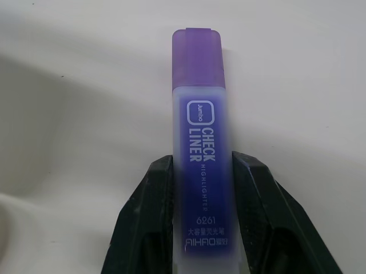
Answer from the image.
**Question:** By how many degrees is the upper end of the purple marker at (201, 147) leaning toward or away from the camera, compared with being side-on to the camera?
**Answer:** Away from the camera by 18°.

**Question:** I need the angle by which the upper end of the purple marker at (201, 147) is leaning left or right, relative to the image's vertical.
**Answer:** Left by 3°.

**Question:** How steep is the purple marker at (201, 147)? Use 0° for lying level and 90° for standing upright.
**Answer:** 3°.

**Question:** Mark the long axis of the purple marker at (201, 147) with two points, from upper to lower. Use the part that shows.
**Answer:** (194, 27) and (207, 273)

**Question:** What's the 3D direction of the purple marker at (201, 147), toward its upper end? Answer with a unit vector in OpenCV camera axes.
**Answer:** [-0.03, -0.96, 0.29]

